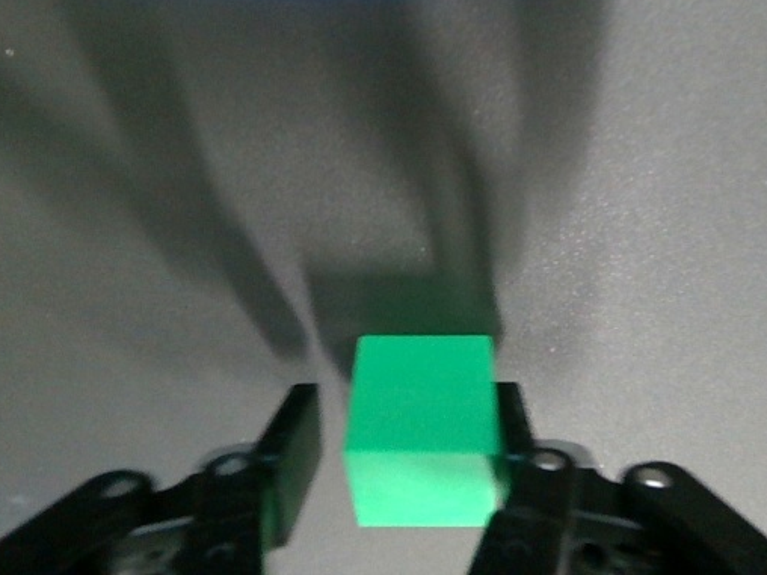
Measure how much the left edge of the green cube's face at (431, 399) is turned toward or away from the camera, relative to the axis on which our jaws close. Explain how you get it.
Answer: Normal (right, down, forward): x=-0.05, y=-0.68, z=-0.74
Line between the fingertips: x=0.99, y=-0.01, z=-0.11
Result: 2° toward.
